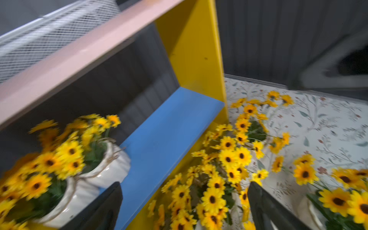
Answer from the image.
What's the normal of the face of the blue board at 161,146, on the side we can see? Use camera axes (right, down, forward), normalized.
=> x=-0.31, y=-0.64, z=-0.71
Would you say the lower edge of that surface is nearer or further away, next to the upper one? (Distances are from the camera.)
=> nearer
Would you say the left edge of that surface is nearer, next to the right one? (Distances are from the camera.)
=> no
